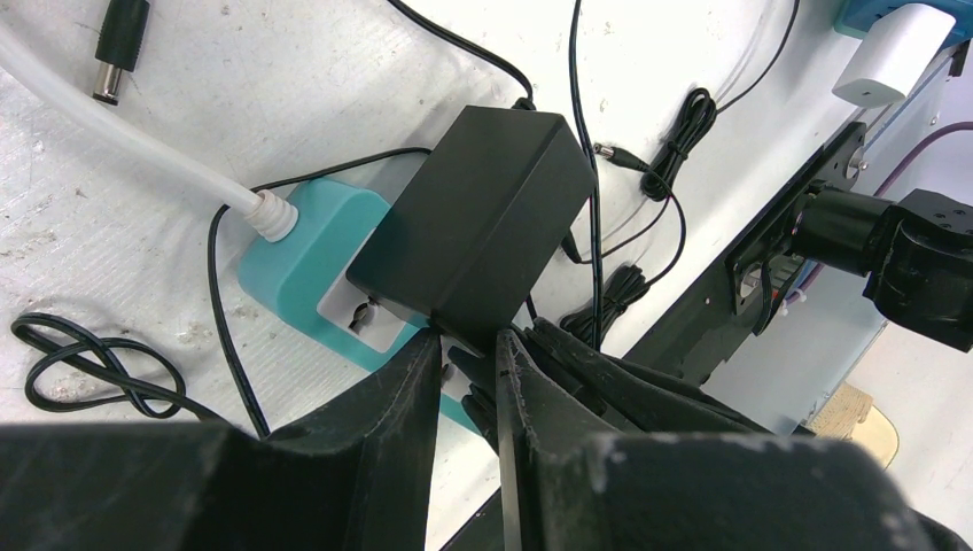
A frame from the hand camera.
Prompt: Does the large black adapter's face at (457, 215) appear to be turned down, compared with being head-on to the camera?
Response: No.

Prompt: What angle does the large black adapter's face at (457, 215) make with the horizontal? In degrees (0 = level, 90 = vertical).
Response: 79 degrees.

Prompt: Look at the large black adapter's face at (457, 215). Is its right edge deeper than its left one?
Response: No.

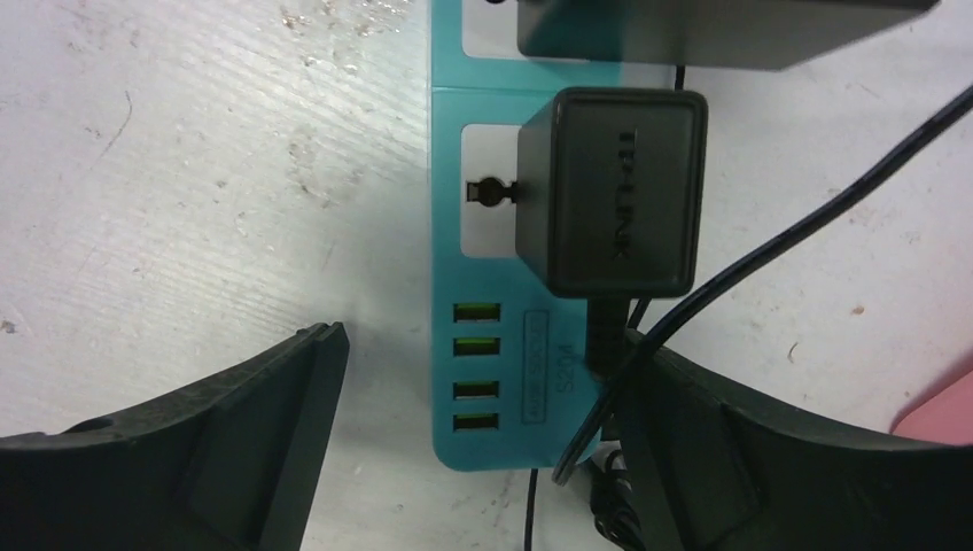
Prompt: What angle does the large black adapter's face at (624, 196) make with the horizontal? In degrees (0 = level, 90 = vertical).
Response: 4 degrees.

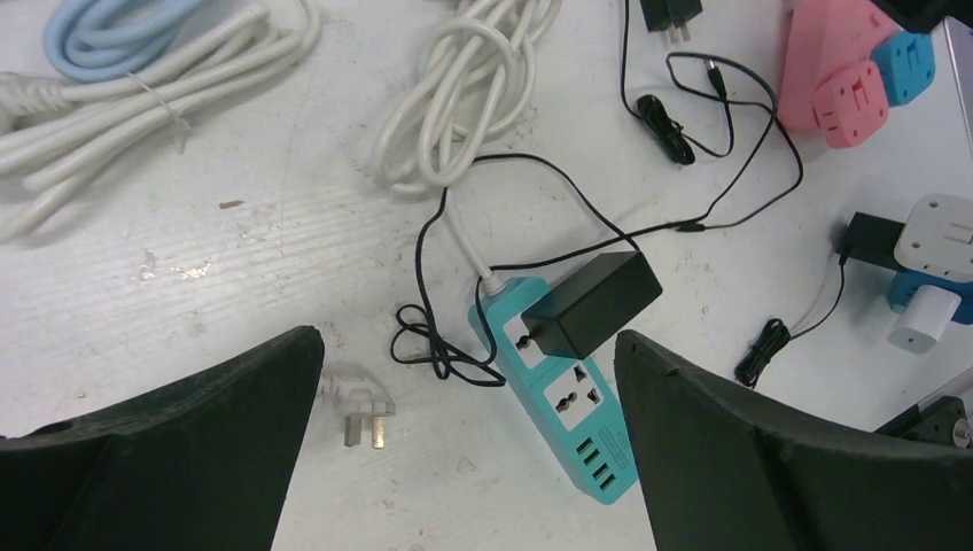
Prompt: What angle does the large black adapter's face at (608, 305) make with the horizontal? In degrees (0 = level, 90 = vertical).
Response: 1 degree.

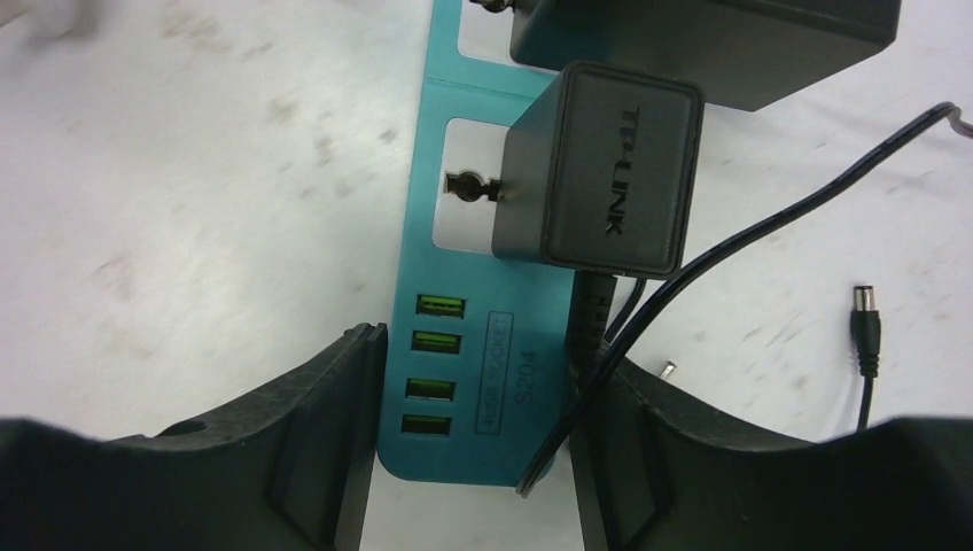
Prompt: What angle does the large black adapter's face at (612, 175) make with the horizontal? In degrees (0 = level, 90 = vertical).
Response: 5 degrees.

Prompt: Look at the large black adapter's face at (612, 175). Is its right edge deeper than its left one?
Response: Yes.

